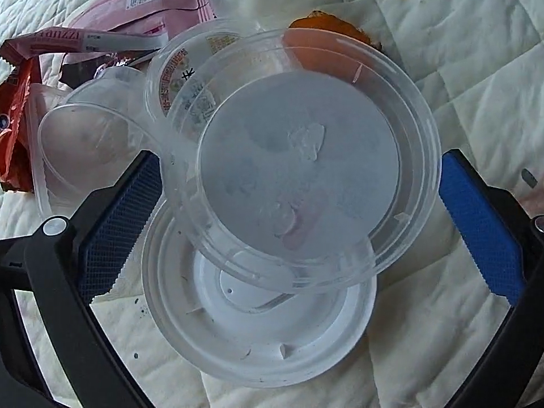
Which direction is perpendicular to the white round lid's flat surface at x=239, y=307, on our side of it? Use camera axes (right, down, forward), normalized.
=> x=-0.31, y=-0.13, z=-0.94
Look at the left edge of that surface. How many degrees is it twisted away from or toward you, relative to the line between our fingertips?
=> away from me by 15°
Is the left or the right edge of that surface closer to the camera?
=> the right edge
